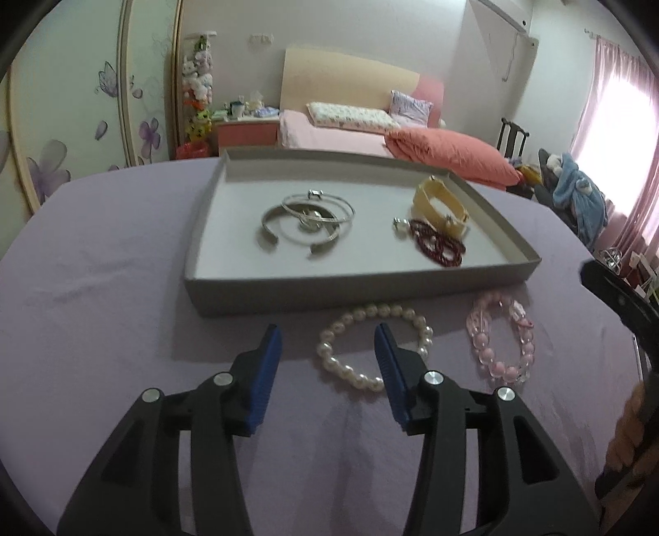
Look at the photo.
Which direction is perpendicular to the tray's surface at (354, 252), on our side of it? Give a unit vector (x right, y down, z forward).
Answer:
[0.15, -0.69, -0.70]
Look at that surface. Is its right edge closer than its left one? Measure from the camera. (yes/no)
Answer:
no
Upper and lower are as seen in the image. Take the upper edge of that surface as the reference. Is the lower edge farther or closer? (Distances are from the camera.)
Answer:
closer
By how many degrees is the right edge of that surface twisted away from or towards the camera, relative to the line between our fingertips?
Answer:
8 deg away from the camera
